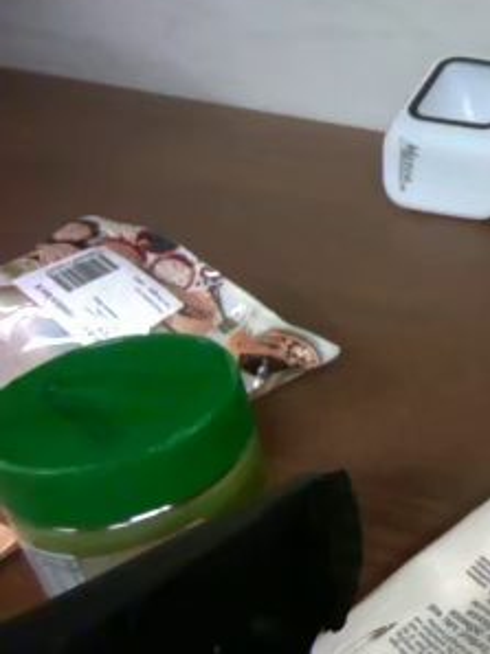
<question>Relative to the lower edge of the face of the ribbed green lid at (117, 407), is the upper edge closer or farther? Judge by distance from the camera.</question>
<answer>Farther.</answer>
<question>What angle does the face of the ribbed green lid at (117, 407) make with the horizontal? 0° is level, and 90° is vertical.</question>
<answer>1 degree.</answer>
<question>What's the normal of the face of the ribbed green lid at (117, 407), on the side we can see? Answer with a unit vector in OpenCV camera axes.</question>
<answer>[-0.18, -0.82, -0.54]</answer>
